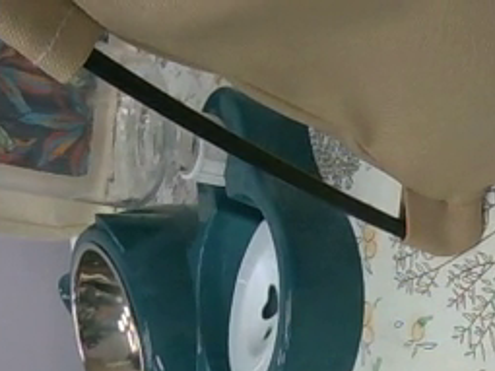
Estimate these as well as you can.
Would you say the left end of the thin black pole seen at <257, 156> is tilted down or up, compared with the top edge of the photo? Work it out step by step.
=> Ends: left <86, 63>; right <403, 236>
Result: Up
